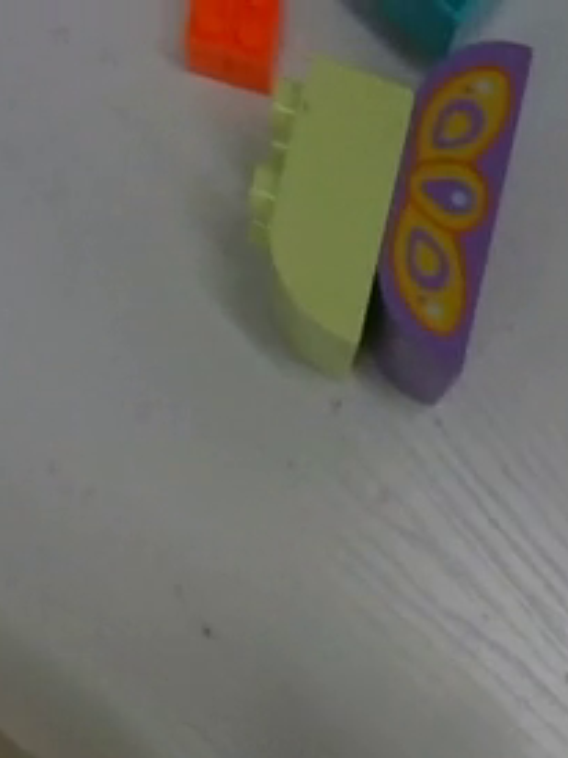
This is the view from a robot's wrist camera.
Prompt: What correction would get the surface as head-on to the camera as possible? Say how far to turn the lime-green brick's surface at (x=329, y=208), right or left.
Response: turn it 5 deg left

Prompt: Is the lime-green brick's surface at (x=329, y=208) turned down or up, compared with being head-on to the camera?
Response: up

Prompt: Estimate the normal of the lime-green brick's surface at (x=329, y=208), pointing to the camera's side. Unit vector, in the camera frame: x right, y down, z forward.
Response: [0.03, -0.21, -0.98]

